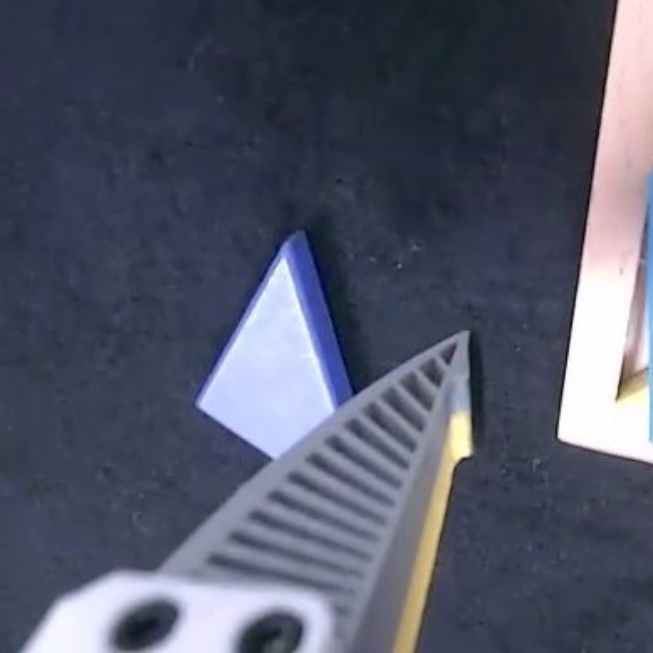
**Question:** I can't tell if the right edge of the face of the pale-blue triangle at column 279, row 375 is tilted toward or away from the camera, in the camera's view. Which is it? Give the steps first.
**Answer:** Normal (right, down, forward): [-0.41, 0.42, -0.81]
Result: toward

